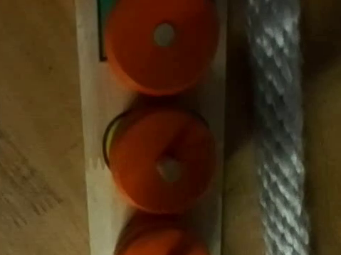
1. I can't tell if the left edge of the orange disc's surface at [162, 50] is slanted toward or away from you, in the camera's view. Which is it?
Toward me.
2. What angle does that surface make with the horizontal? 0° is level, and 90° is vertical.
1°.
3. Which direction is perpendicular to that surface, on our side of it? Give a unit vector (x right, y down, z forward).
[0.19, 0.11, -0.97]
